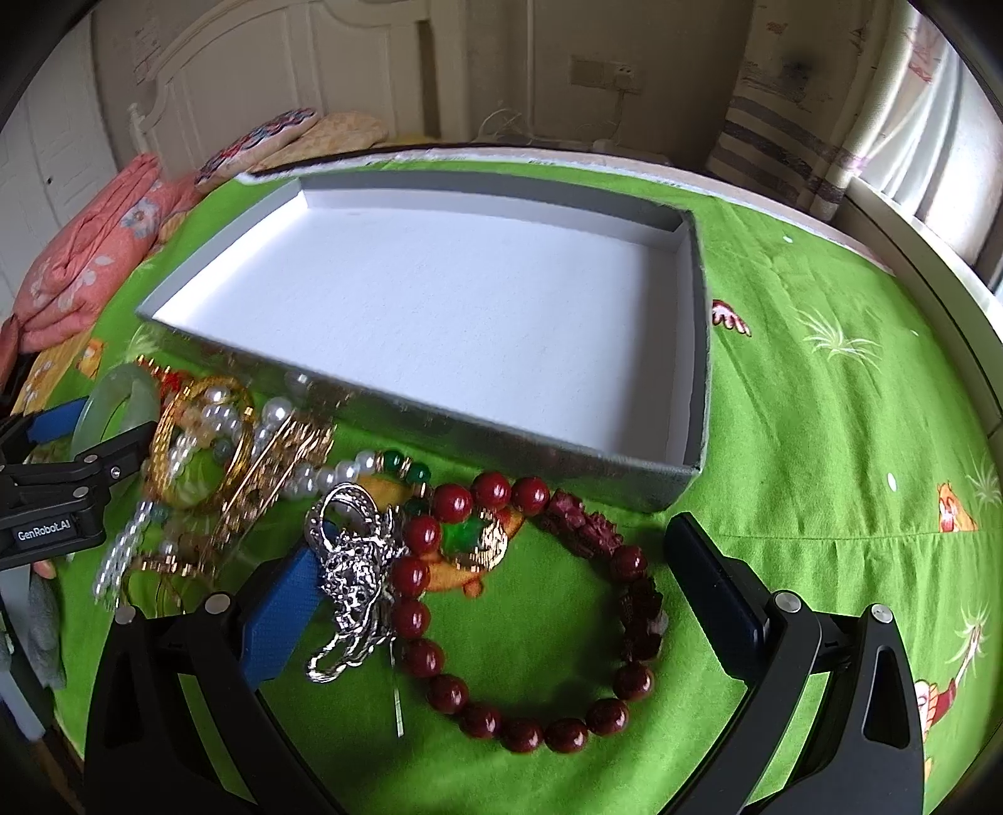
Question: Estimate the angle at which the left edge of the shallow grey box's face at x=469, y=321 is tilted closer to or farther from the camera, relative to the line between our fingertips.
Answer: 1 deg farther from the camera

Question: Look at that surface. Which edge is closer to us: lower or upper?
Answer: the lower edge

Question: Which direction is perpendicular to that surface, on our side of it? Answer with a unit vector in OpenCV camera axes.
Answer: x=-0.02, y=-0.58, z=-0.82

